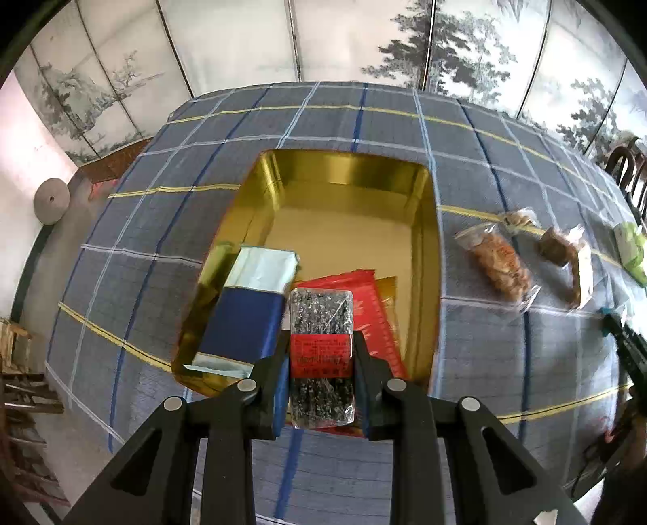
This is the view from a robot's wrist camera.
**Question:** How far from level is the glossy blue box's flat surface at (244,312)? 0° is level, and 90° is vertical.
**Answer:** 12 deg

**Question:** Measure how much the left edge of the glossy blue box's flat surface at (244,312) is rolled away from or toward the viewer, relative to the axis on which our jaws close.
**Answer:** away by 1 deg

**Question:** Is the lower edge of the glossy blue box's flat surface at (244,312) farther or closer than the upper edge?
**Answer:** closer

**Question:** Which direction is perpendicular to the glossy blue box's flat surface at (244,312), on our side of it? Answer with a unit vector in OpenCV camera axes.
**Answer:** (0.00, -0.63, -0.77)

